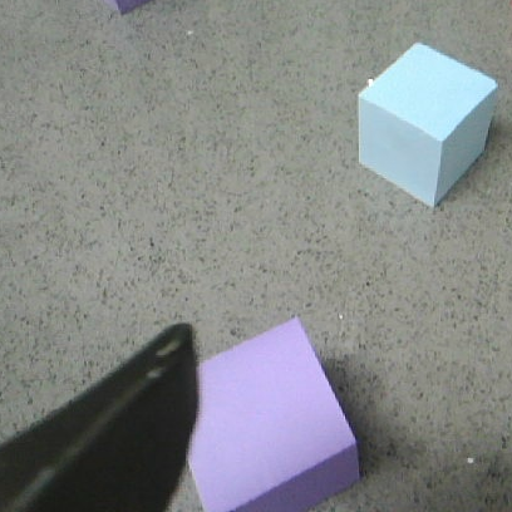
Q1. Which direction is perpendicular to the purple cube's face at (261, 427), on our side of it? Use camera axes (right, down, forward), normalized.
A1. (-0.15, -0.50, -0.85)

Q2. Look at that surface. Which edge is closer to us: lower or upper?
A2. Lower.

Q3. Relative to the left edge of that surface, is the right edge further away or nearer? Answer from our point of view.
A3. Nearer.

